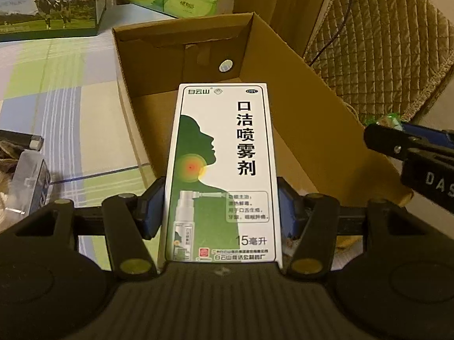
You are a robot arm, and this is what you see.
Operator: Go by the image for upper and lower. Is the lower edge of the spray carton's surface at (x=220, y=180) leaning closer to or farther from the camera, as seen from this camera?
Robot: Closer
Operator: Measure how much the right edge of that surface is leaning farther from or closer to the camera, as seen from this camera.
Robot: 2 degrees closer
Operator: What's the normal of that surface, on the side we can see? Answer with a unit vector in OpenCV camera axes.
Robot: (-0.02, -0.48, -0.88)
